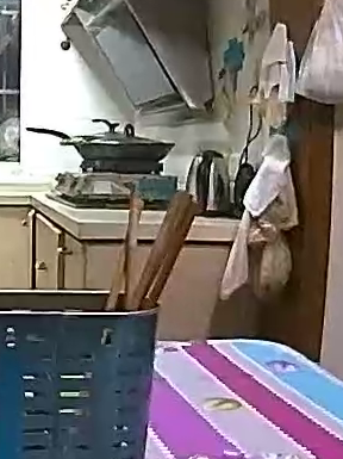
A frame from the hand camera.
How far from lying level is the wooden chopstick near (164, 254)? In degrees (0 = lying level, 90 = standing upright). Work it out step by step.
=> Ends: upper (189, 194); lower (138, 314)
Axis, lower to upper (right, down, forward): (0.38, -0.90, 0.20)
Up: (0.04, -0.99, -0.11)
Result: 63°
